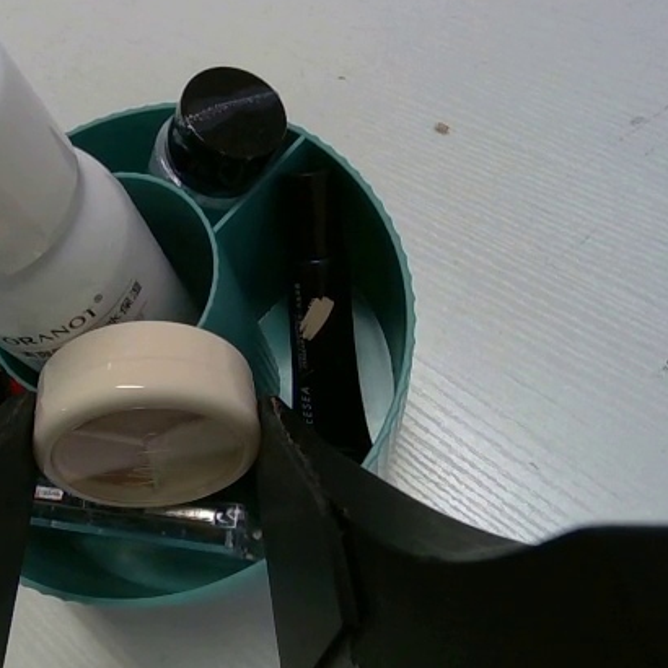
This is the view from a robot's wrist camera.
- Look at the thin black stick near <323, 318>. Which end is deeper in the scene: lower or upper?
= the lower end
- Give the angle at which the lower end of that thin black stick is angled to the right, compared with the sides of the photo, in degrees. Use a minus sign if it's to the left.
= 6
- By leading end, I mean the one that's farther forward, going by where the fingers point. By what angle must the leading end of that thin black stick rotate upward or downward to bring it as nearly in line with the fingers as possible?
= turn it downward by 52 degrees
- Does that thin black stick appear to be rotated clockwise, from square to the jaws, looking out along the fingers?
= no
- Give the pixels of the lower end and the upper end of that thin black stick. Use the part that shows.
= <338, 465> and <308, 172>
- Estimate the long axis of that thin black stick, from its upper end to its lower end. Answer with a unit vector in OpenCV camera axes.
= [0.09, 0.96, 0.25]
